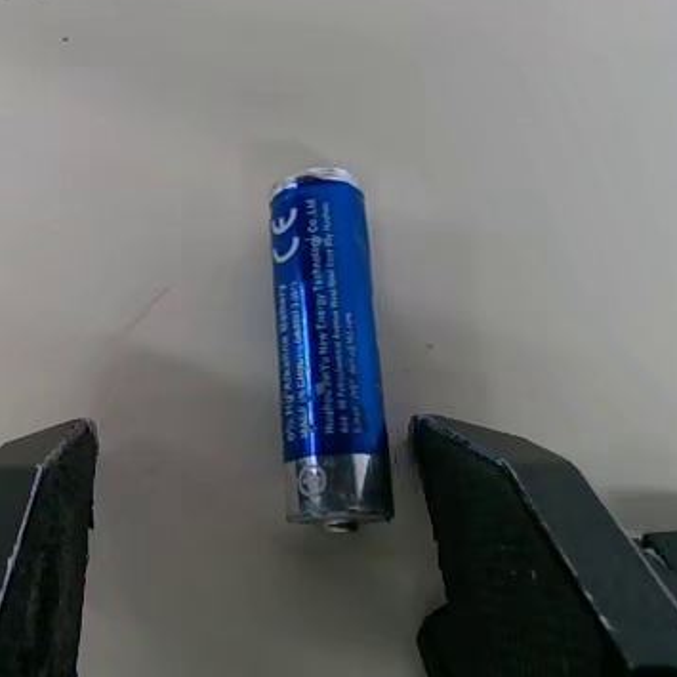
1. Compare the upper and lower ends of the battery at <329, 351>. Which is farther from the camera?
The upper end.
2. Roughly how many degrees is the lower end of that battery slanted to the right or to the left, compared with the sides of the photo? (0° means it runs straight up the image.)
To the right by 3 degrees.
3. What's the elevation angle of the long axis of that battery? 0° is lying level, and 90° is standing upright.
1 degree.
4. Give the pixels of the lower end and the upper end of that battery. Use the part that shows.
<340, 531> and <318, 168>
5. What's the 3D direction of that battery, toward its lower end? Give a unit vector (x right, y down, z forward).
[0.07, 0.94, -0.33]
